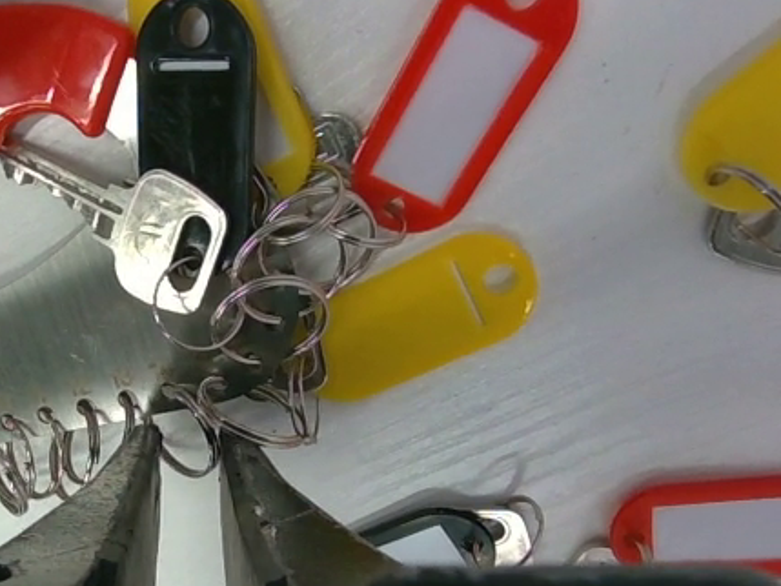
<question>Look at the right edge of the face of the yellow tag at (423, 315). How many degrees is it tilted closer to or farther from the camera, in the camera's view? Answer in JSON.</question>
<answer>{"direction": "farther", "degrees": 4}</answer>
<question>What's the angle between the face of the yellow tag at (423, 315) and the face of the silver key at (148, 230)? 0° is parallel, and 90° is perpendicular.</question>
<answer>16°.</answer>
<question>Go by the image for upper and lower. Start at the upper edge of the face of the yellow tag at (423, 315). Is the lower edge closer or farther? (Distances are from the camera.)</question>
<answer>Farther.</answer>
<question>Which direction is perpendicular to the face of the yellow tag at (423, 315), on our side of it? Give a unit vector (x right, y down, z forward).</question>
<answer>(0.02, 0.27, -0.96)</answer>
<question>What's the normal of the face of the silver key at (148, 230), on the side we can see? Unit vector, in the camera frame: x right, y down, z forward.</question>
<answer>(-0.24, 0.17, -0.96)</answer>
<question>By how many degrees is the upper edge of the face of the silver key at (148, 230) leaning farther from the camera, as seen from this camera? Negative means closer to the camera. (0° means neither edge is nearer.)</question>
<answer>-7</answer>
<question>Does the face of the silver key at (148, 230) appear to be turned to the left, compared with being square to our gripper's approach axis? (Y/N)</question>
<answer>Y</answer>
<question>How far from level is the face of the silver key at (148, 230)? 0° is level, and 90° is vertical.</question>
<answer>17°.</answer>
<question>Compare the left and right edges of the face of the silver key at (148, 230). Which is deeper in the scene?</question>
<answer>Left.</answer>
